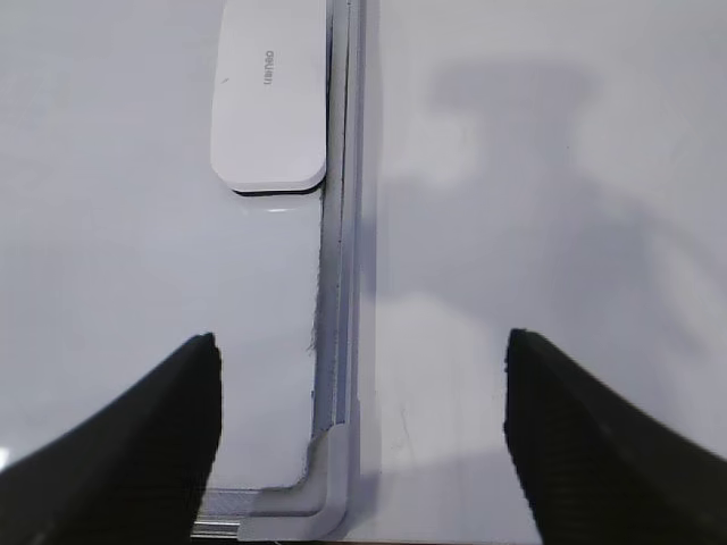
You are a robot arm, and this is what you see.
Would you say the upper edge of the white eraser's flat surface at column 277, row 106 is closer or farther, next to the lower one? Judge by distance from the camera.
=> farther
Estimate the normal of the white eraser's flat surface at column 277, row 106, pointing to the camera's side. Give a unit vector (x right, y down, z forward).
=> [-0.02, -0.32, -0.95]
